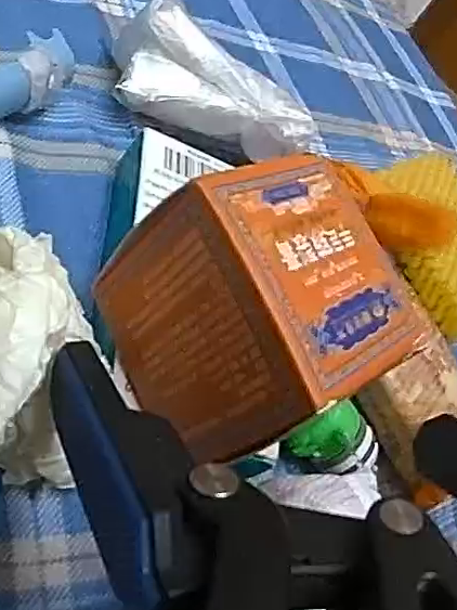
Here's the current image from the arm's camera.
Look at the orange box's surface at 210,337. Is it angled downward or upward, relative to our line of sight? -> Down
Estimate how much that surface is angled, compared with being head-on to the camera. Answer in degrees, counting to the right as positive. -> -43
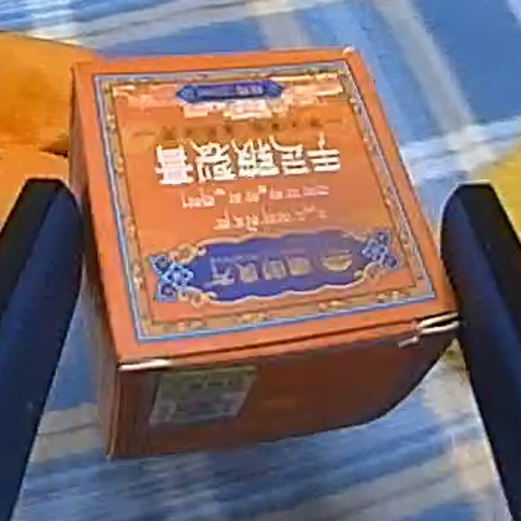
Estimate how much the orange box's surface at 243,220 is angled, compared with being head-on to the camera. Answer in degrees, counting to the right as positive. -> 9
